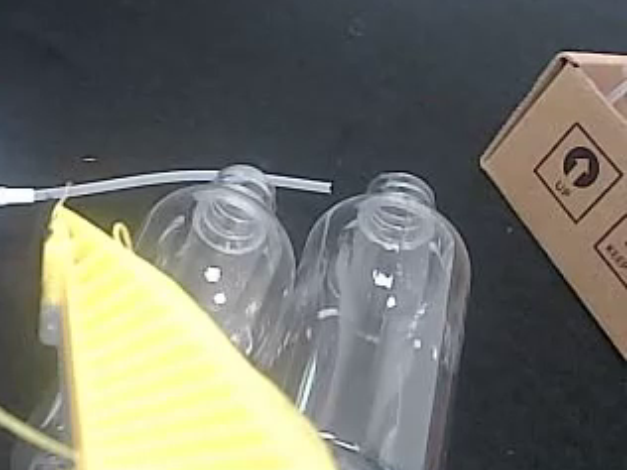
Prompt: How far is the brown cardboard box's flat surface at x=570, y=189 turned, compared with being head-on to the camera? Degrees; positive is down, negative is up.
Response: -5

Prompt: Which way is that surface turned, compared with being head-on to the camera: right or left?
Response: Left.

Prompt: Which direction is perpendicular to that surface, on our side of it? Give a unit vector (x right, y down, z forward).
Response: [-0.83, -0.05, -0.56]

